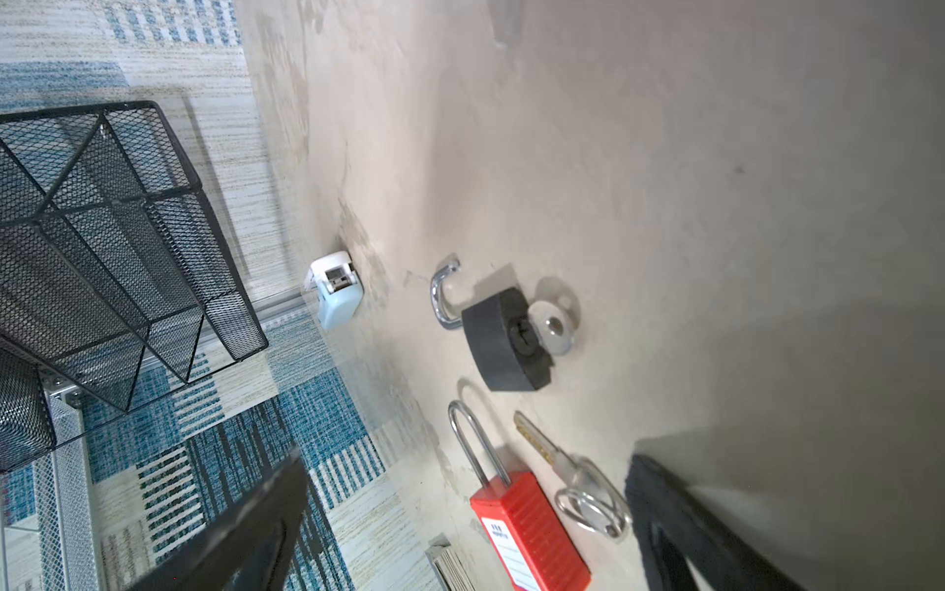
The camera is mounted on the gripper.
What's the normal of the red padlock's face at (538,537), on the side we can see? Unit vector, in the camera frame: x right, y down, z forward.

(0.29, -0.44, -0.85)

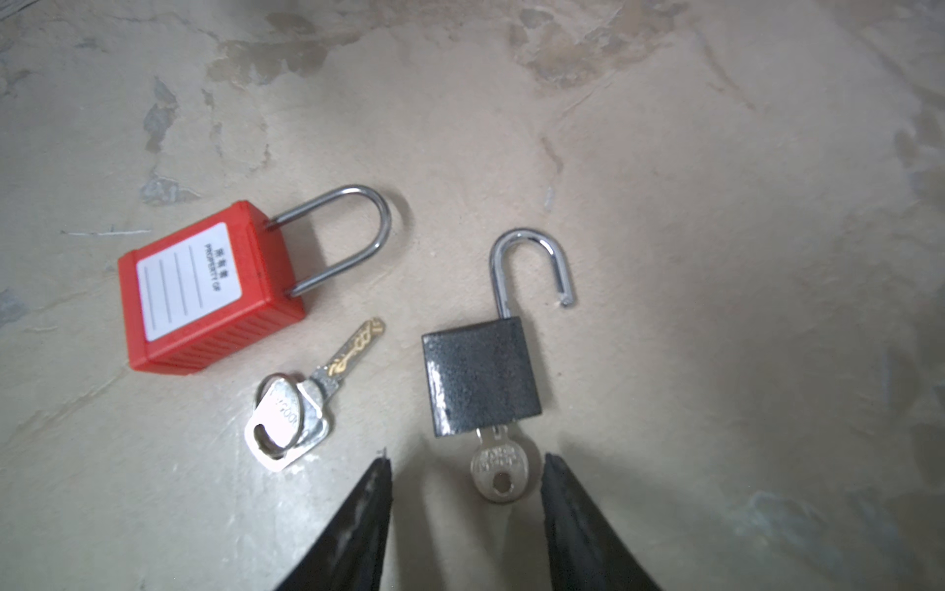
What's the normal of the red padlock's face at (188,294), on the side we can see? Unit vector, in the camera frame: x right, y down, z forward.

(-0.06, -0.29, -0.95)

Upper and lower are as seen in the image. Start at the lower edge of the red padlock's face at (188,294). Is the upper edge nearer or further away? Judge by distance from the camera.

further away

